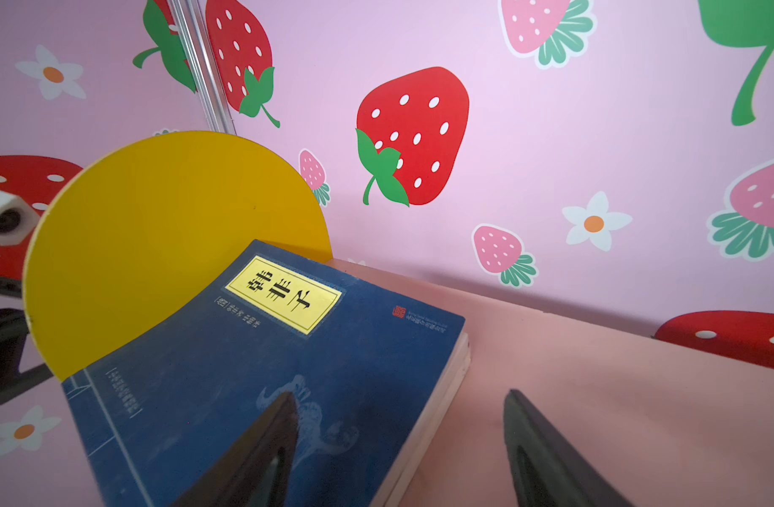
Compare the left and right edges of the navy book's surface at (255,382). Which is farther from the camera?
the left edge
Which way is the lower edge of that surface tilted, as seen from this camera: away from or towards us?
towards us
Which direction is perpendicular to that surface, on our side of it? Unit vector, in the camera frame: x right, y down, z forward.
[-0.18, -0.83, -0.53]
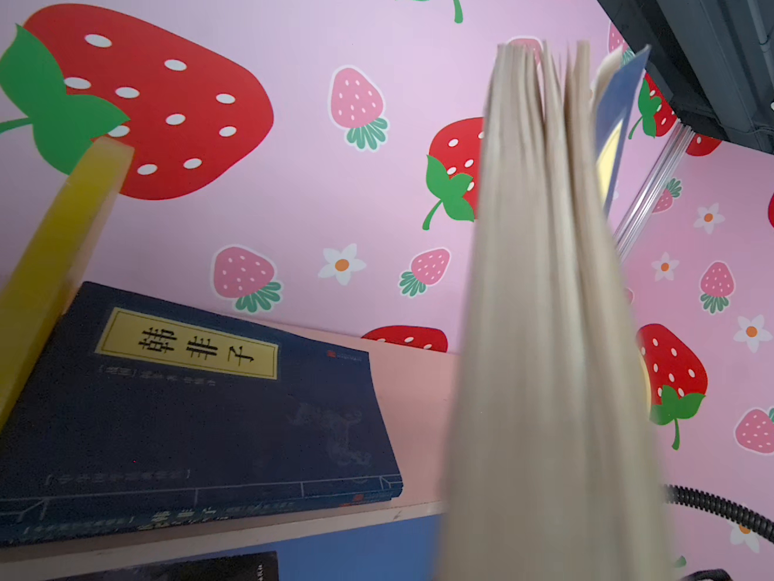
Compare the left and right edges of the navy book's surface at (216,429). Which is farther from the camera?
the right edge
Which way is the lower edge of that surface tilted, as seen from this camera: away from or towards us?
towards us
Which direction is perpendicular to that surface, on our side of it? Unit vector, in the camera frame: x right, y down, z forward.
[0.49, -0.75, -0.45]
